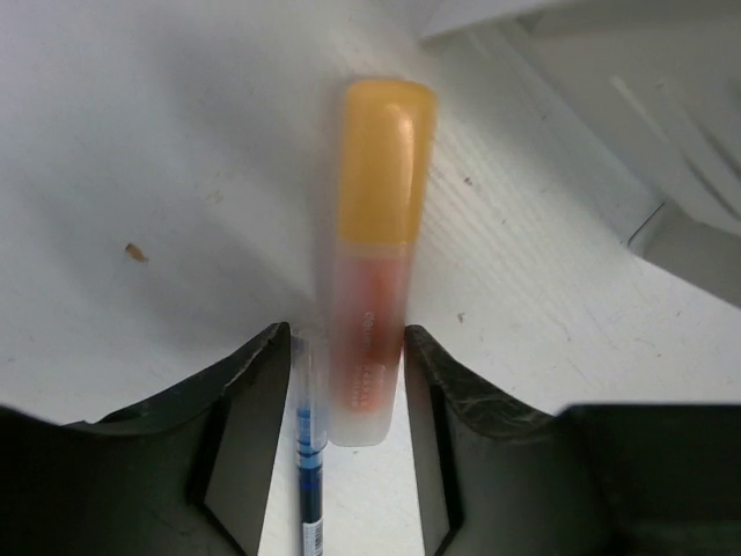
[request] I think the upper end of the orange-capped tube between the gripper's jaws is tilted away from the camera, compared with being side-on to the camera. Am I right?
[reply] No
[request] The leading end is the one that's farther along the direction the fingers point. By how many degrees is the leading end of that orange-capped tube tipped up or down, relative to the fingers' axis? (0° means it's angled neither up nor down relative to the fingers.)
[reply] Up by 64°
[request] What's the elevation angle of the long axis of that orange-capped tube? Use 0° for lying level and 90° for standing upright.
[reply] 2°
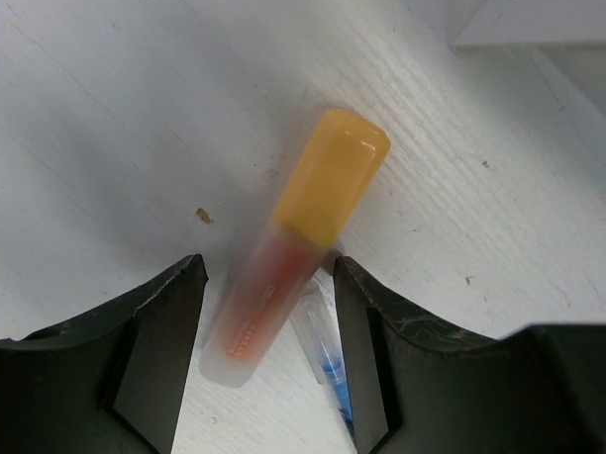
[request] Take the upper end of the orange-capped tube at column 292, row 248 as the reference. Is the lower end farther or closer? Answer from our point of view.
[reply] Farther
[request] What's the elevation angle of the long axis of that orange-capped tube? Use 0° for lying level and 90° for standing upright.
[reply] 2°
